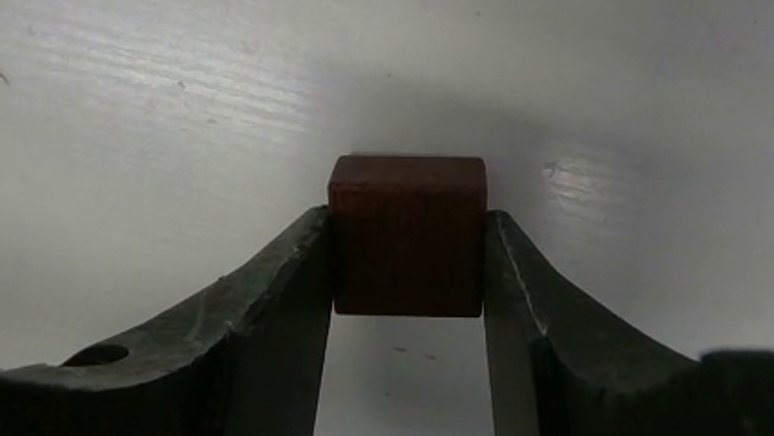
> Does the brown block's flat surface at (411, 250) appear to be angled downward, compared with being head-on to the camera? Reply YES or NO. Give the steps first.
Normal (right, down, forward): [-0.09, 0.44, -0.89]
Result: YES
